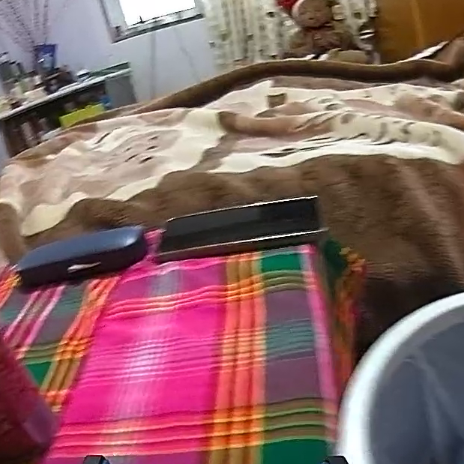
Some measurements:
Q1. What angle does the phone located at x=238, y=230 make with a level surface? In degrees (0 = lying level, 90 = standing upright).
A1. 1°.

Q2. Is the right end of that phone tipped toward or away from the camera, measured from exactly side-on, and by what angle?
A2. Toward by 7°.

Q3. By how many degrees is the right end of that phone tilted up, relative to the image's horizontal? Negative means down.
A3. 8

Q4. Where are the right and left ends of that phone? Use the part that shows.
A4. x=325, y=218 and x=152, y=244

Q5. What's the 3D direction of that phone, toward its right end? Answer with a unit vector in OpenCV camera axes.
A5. x=0.98, y=-0.15, z=-0.14

